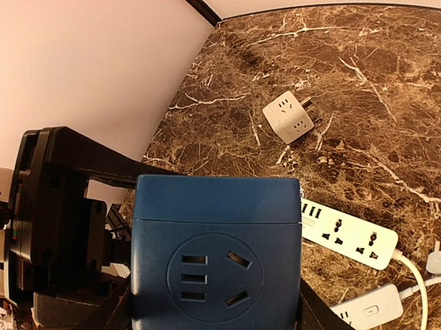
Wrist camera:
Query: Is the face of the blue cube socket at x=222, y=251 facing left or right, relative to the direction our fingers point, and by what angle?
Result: Left by 2°.
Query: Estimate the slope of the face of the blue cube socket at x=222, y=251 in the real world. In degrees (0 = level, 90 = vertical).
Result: 39°.
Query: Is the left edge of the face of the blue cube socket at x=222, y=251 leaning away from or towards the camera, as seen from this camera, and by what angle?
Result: 0°.
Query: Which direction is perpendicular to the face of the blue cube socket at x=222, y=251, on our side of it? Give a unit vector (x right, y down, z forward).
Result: [0.00, -0.22, -0.97]
